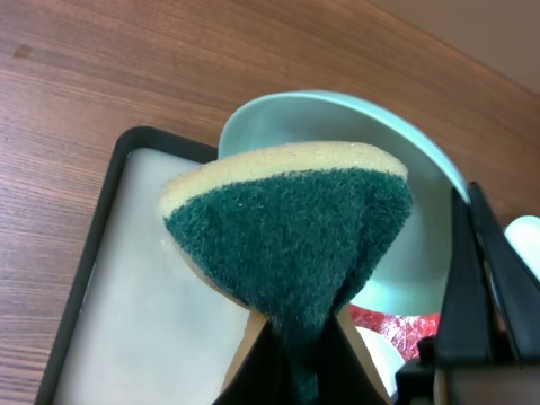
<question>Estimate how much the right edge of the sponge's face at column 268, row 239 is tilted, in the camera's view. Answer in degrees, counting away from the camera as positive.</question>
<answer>-4</answer>
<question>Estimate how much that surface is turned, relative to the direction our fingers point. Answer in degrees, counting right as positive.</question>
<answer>2</answer>
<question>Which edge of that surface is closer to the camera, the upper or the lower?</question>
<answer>Upper.</answer>
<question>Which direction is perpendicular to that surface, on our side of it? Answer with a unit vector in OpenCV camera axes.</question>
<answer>(-0.06, 0.14, -0.99)</answer>
